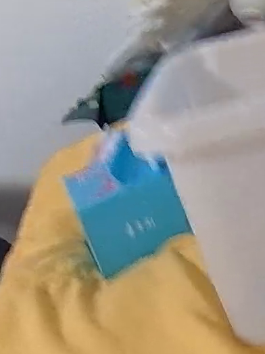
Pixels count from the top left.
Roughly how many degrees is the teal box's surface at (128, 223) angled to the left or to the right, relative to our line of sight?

to the right by 5°

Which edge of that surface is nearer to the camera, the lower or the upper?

the upper edge

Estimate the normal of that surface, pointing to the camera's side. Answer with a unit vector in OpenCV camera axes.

[0.08, 0.18, -0.98]

